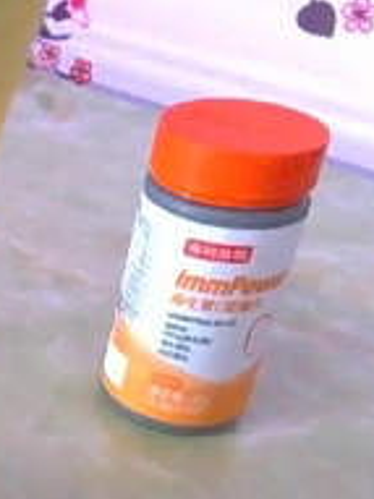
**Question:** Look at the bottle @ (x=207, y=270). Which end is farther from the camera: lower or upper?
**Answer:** lower

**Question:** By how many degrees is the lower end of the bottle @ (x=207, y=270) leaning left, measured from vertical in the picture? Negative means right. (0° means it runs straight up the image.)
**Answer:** 15

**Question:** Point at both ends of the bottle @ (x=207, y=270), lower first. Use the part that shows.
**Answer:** (x=163, y=428) and (x=252, y=101)

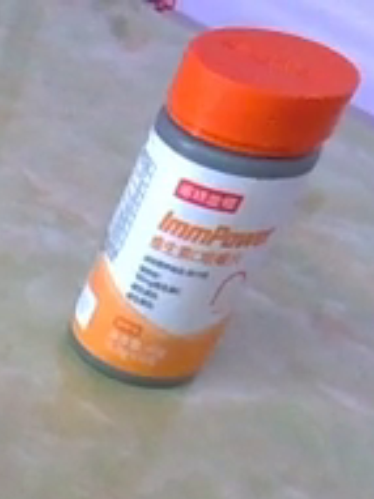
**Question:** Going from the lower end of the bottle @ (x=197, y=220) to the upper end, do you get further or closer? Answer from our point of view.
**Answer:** closer

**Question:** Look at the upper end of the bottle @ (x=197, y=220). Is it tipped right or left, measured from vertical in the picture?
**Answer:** right

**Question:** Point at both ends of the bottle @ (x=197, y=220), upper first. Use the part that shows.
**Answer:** (x=287, y=34) and (x=122, y=379)

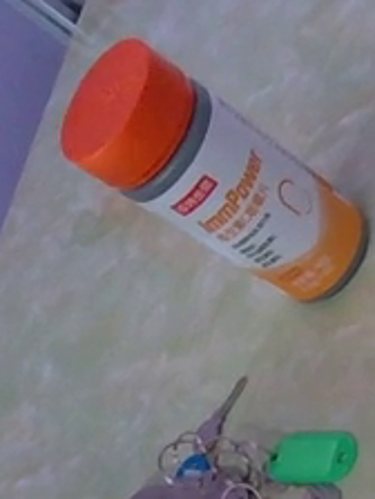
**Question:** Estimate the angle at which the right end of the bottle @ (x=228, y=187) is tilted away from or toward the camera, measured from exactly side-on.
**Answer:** 25° away

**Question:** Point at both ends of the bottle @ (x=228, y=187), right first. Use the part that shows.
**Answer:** (x=351, y=276) and (x=80, y=81)

